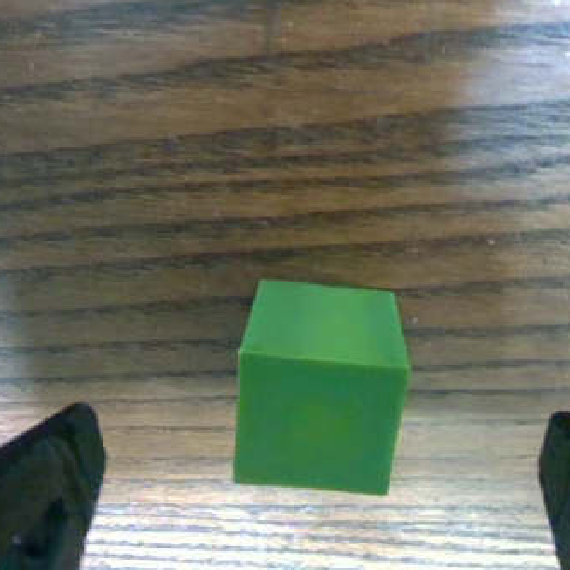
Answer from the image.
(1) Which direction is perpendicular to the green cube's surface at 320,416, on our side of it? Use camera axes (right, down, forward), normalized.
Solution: (-0.08, 0.35, -0.93)
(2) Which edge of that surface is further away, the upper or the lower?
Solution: lower
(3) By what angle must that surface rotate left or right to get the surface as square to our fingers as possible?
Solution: turn it 3° left
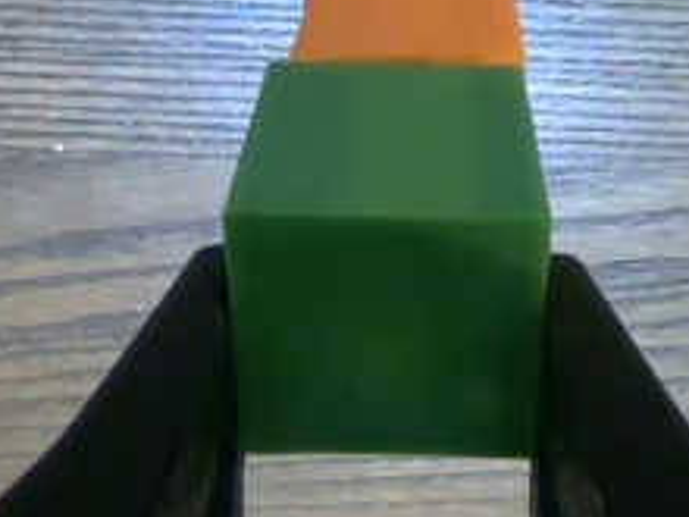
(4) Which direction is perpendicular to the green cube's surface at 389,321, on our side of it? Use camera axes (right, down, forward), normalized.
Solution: (-0.09, 0.45, -0.89)
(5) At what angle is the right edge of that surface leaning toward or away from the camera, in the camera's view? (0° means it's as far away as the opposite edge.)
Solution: 4° toward
